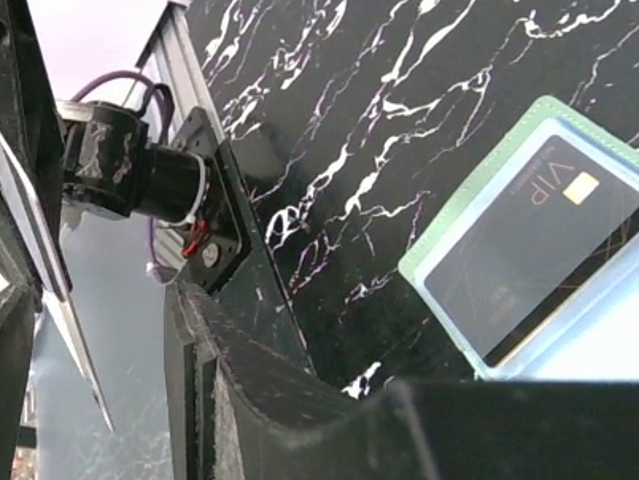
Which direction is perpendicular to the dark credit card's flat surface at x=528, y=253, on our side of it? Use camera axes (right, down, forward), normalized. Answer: [-0.76, -0.23, -0.60]
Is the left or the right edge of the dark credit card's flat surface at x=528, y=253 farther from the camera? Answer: left
